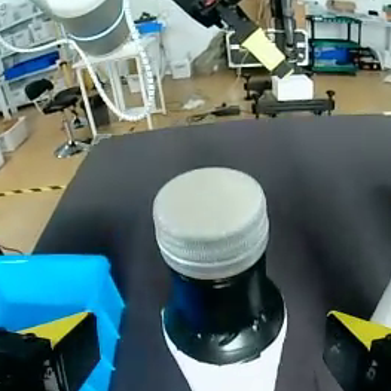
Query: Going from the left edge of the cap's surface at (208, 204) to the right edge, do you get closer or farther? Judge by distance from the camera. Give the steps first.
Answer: Normal (right, down, forward): [-0.14, -0.79, -0.60]
Result: closer
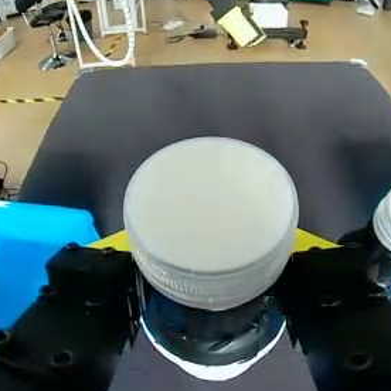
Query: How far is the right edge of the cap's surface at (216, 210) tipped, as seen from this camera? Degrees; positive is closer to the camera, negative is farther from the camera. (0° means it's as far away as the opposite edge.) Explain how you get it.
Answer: Normal (right, down, forward): [-0.07, -0.47, -0.88]
Result: 1
